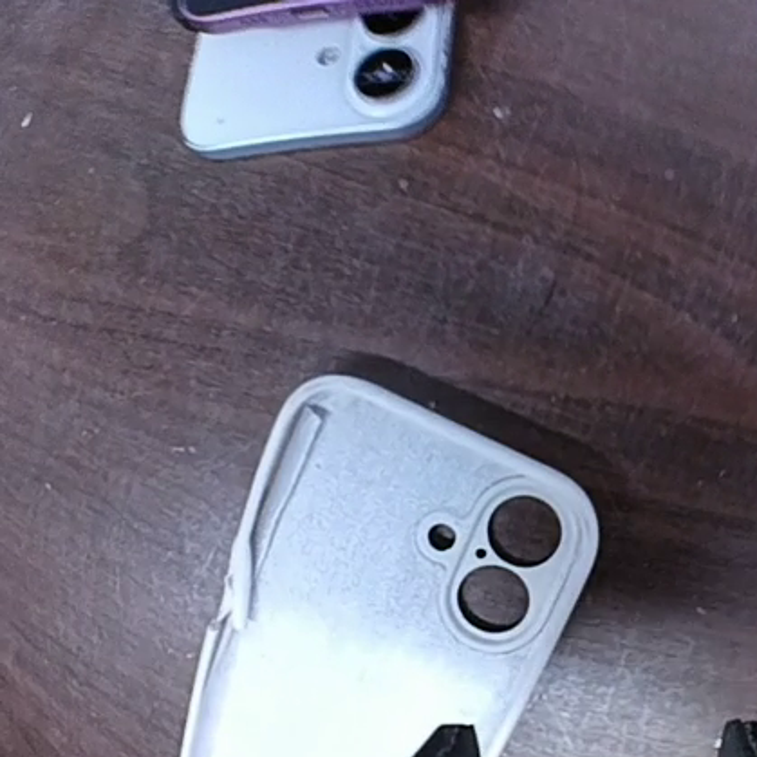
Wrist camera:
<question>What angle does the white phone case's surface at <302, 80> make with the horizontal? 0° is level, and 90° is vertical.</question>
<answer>3°.</answer>
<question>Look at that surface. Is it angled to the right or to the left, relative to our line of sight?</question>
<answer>Left.</answer>
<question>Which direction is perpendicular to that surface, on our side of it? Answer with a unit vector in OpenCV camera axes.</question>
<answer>[-0.32, 0.02, -0.95]</answer>
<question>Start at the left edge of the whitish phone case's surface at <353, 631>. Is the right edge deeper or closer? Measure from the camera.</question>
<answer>Closer.</answer>
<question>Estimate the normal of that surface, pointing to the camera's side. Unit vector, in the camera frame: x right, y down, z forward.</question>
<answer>[-0.28, -0.03, -0.96]</answer>
